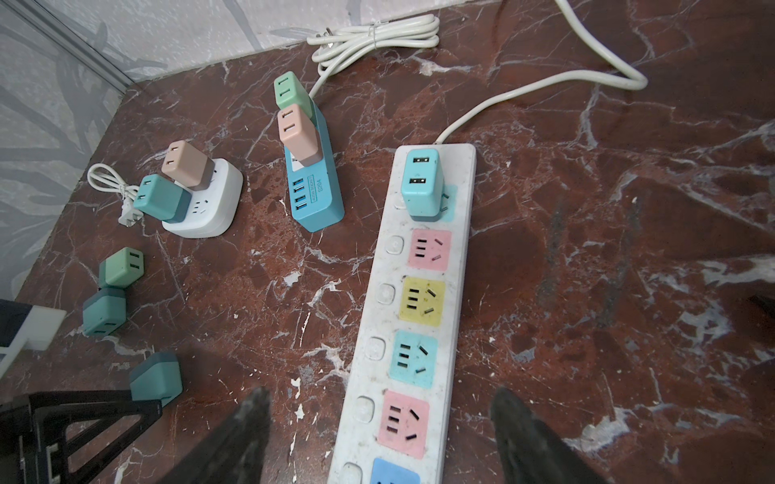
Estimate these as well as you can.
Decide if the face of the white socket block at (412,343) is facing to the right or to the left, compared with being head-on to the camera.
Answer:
To the left.
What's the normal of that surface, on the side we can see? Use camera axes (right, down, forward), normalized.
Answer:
[-0.28, -0.35, -0.90]
